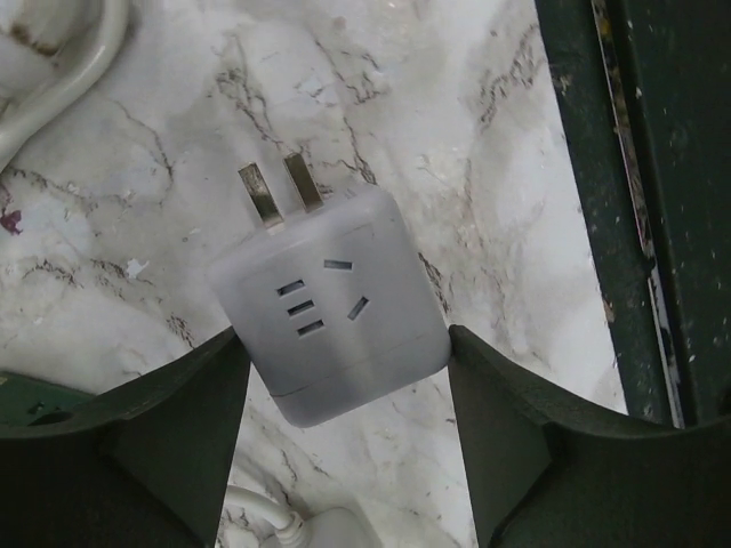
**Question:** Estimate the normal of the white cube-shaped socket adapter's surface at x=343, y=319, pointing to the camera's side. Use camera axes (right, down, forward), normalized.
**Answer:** x=0.10, y=0.23, z=-0.97

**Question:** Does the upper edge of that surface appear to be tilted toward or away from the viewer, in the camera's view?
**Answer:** toward the viewer

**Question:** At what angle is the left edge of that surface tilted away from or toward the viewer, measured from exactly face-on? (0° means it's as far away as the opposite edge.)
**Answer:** 3 degrees toward the viewer

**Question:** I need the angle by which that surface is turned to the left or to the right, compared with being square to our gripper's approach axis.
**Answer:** 7 degrees to the right

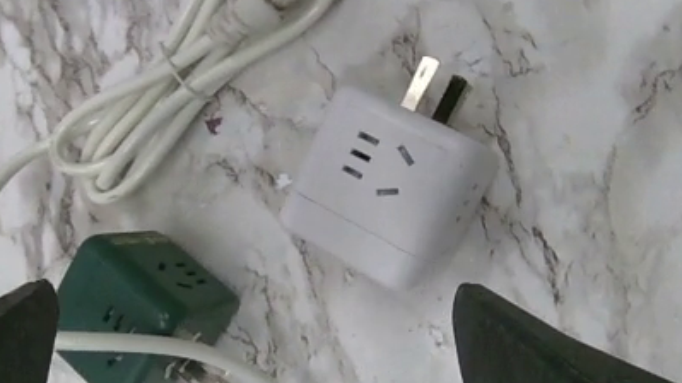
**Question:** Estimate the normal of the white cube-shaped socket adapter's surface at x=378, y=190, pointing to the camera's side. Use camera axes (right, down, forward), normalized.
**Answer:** x=-0.33, y=-0.02, z=-0.94

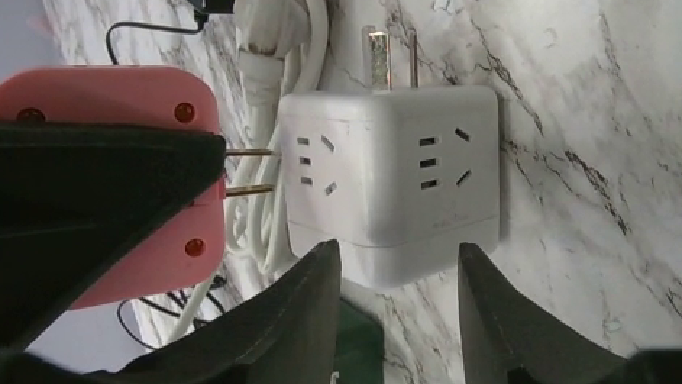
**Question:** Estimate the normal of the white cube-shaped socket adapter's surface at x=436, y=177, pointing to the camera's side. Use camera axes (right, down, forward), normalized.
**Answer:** x=0.57, y=0.13, z=-0.81

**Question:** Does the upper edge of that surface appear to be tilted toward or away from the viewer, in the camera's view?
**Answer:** toward the viewer

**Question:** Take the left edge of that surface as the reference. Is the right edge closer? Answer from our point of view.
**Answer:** nope

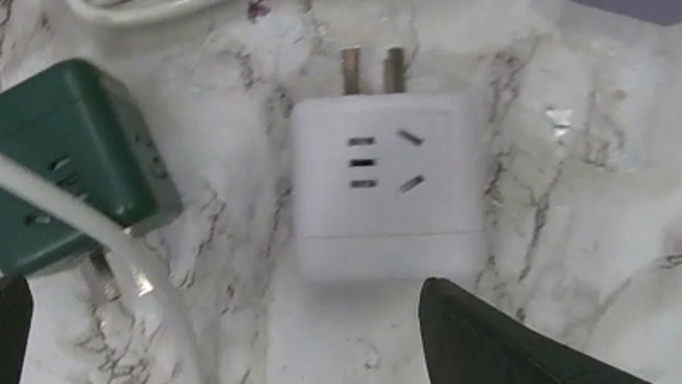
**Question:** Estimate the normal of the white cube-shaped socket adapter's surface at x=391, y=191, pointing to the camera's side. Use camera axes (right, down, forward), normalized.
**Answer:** x=0.01, y=-0.04, z=-1.00

